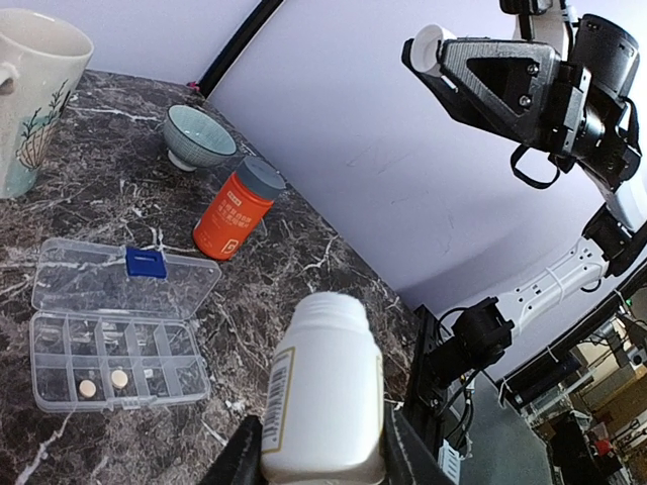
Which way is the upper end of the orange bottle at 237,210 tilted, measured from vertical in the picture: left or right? right
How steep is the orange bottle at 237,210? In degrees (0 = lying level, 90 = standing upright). 88 degrees
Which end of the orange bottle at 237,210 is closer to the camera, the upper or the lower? upper
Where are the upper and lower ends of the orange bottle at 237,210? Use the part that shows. 271,167 and 205,253
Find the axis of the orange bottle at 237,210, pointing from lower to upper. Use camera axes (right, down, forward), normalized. [0.65, -0.67, -0.35]
